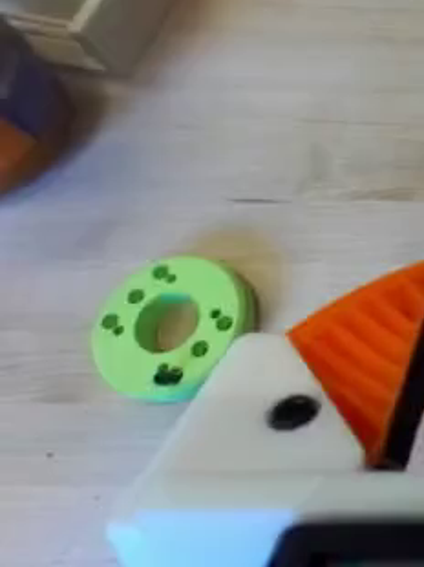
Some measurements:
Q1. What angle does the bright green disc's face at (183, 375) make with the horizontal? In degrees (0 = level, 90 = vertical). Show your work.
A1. Normal (right, down, forward): [-0.46, -0.35, -0.82]
Up: [-0.46, -0.35, -0.82]
Result: 0°

